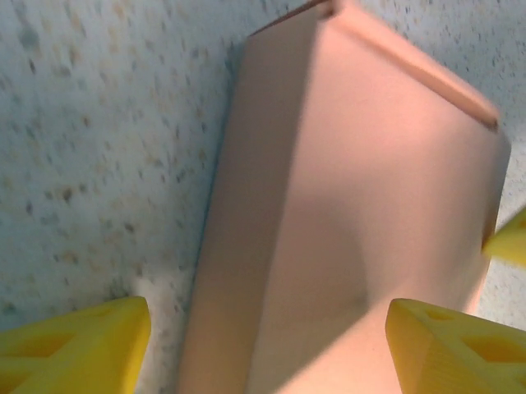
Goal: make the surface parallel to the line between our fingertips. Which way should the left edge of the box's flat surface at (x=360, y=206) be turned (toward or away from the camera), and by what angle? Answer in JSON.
{"turn": "away", "degrees": 35}
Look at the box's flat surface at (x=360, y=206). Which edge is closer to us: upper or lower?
upper
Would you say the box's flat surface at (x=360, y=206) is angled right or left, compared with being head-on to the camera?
right
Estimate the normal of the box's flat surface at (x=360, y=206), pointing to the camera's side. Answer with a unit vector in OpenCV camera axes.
(0.55, 0.15, -0.82)
